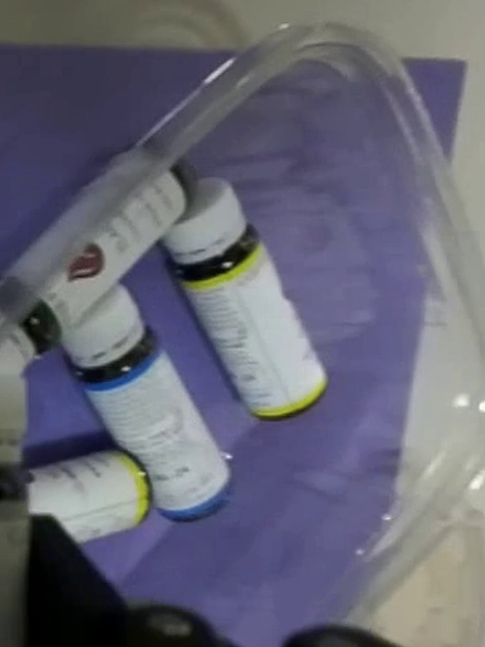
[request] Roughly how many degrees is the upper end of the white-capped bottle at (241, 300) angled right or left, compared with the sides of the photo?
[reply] 26 degrees left
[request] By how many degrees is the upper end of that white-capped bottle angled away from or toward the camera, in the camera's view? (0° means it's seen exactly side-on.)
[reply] 32 degrees toward
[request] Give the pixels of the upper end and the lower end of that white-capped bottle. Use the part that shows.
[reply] (187, 187) and (296, 413)
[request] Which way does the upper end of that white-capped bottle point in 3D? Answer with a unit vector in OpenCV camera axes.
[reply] [-0.36, -0.76, -0.54]
